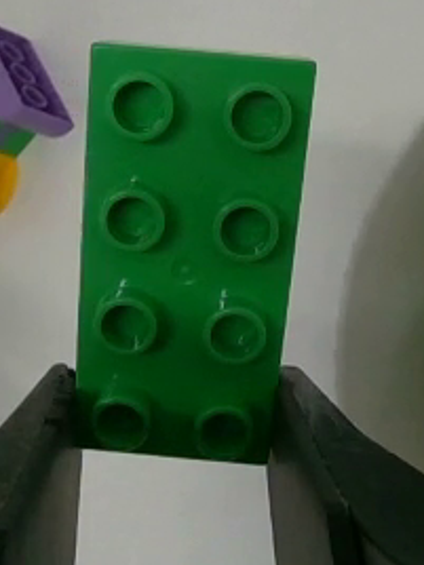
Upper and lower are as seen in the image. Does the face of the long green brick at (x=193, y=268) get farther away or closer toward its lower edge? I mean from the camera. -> Farther away
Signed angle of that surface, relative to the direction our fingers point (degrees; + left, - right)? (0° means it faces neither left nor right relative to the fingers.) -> 6
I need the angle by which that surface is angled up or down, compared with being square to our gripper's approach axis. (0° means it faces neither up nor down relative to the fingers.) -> Up by 36°
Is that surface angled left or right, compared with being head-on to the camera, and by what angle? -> Left by 5°
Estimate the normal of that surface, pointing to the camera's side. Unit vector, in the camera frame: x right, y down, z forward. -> x=-0.06, y=0.24, z=-0.97
